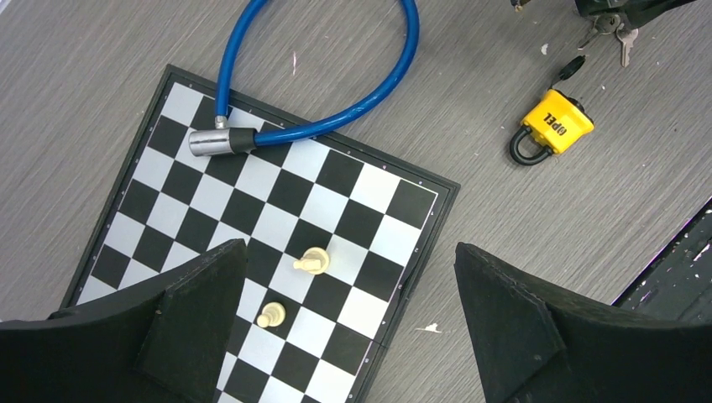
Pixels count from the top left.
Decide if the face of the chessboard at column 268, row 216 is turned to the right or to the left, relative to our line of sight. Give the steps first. Normal (right, down, forward): x=-0.14, y=-0.07, z=-0.99
Result: To the left.
